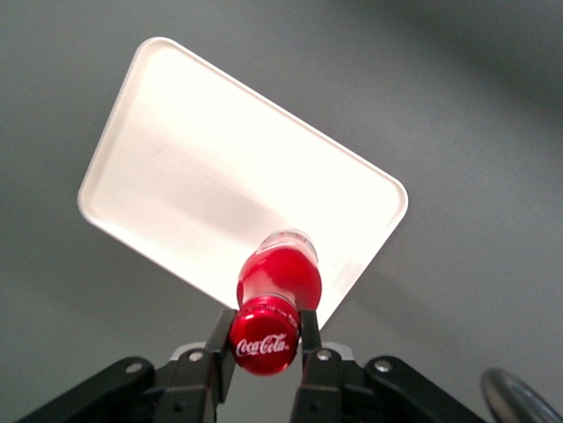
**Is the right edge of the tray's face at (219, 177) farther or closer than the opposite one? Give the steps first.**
Normal (right, down, forward): [-0.11, 0.26, -0.96]
Result: closer

